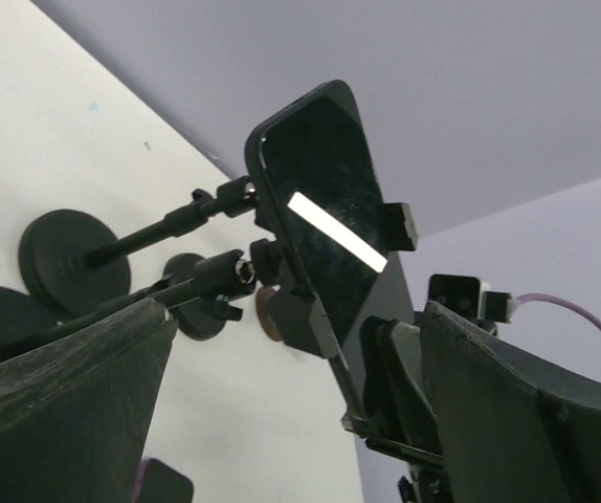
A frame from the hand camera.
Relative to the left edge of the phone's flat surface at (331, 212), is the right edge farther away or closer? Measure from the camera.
Farther away.
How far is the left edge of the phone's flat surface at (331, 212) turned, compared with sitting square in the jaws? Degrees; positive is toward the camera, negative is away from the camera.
46
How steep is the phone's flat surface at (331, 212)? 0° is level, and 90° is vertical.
31°.
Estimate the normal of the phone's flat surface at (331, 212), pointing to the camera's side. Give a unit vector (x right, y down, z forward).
x=0.70, y=0.02, z=-0.72
